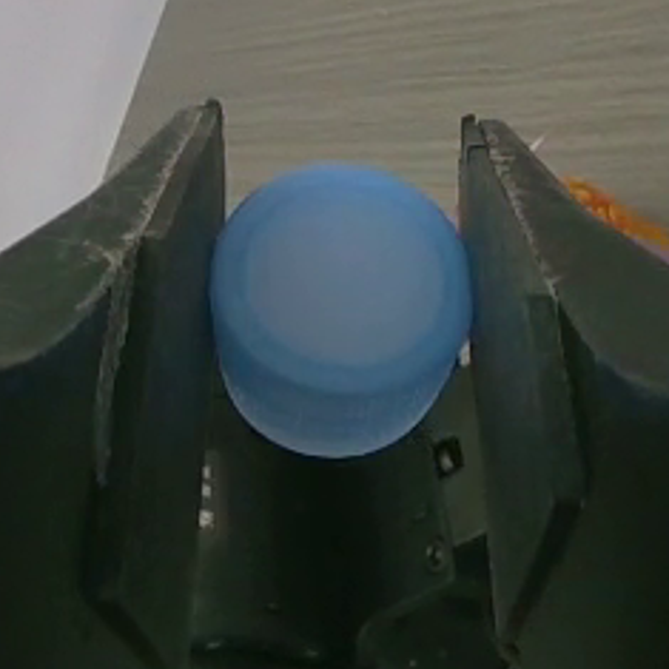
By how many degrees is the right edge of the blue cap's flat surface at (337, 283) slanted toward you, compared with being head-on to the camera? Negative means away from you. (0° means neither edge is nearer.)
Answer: -6
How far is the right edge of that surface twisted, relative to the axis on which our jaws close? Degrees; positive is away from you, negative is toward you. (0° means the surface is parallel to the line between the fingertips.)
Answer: 6
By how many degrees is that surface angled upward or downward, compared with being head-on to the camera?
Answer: Upward by 25 degrees
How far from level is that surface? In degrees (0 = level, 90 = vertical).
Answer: 49 degrees
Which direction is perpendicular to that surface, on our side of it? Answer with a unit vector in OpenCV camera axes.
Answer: x=0.09, y=-0.38, z=-0.92
